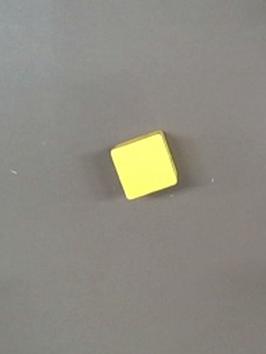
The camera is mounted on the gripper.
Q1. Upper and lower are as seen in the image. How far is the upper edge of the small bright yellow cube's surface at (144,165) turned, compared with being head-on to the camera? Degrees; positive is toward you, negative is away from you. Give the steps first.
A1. Normal (right, down, forward): [-0.14, 0.12, -0.98]
Result: 6

